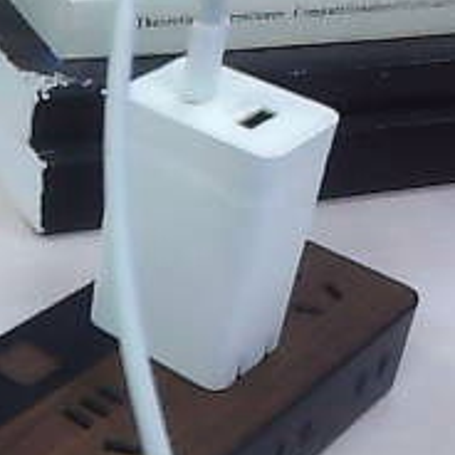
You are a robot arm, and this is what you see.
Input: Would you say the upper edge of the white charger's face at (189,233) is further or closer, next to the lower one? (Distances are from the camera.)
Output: Closer
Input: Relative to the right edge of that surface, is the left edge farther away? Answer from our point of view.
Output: Yes
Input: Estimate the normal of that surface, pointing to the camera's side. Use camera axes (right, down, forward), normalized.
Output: (-0.49, 0.33, -0.81)
